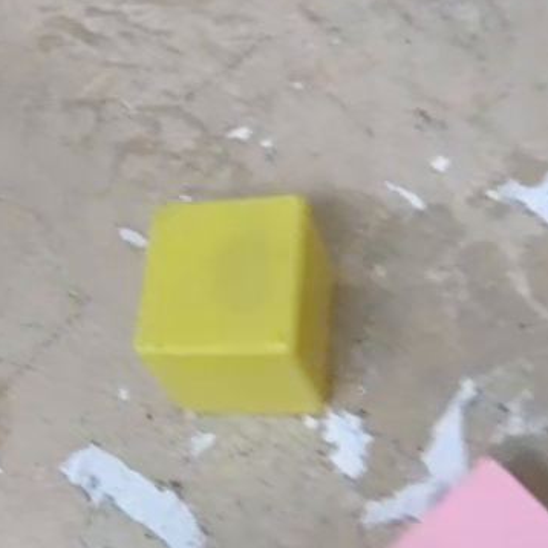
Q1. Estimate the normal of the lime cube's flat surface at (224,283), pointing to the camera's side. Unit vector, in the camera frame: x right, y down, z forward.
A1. [-0.24, -0.44, -0.87]

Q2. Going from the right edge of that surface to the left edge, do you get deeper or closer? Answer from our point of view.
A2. Deeper.

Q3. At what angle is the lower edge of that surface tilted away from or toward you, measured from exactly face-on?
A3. Toward me by 27 degrees.

